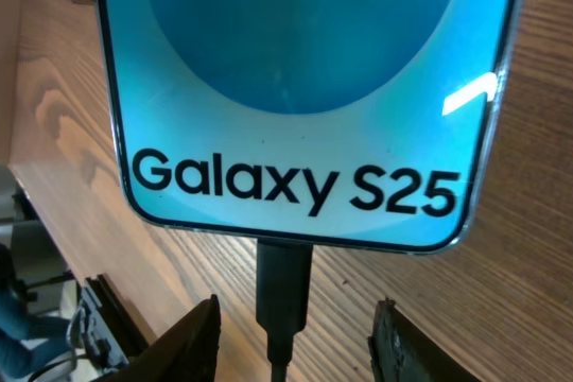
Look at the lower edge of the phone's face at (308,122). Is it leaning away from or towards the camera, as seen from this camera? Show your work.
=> Normal (right, down, forward): [-0.18, 0.33, -0.93]
Result: away
